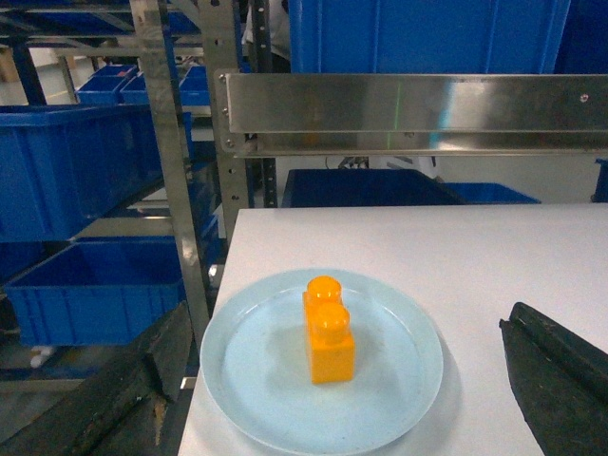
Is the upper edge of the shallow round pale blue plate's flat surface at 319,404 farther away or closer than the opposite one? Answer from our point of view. farther away
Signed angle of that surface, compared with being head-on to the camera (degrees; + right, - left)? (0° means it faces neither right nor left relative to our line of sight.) 2
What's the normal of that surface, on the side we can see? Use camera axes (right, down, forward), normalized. (0.01, -0.88, -0.48)
